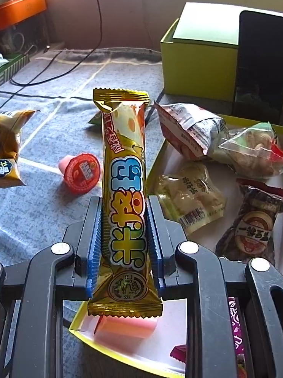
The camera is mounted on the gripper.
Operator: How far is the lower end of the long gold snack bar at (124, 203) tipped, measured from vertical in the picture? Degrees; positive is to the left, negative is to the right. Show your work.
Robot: Ends: lower (123, 318); upper (124, 87)
Result: 0
